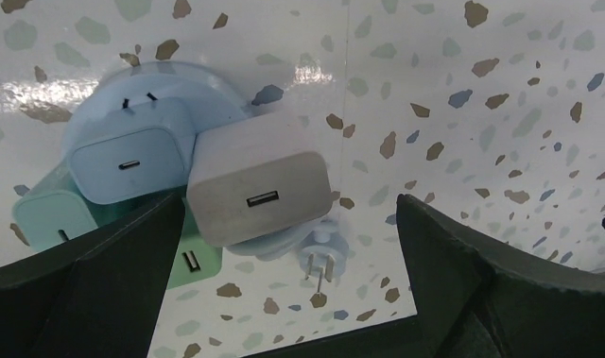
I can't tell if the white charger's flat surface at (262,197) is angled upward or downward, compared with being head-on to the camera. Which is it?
Down
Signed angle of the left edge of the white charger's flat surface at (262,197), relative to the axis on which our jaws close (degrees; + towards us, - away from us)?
11
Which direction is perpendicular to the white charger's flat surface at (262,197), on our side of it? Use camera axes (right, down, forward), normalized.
[0.20, 0.42, -0.88]
